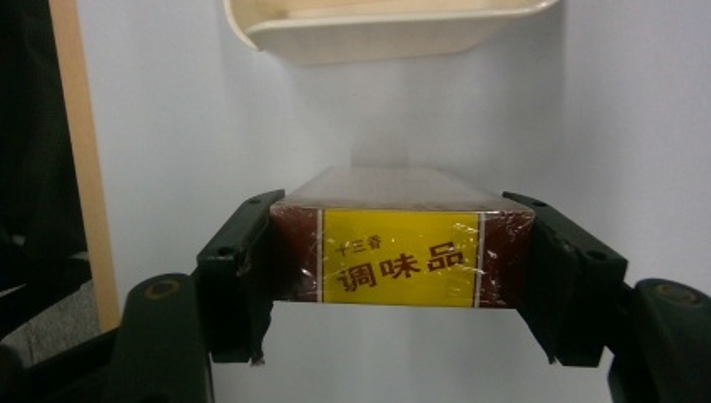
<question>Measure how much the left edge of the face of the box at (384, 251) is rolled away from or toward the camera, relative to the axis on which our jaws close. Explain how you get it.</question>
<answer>Normal (right, down, forward): x=-0.03, y=0.18, z=-0.98
Line between the fingertips: x=1.00, y=0.01, z=0.01
Result: away by 2°</answer>
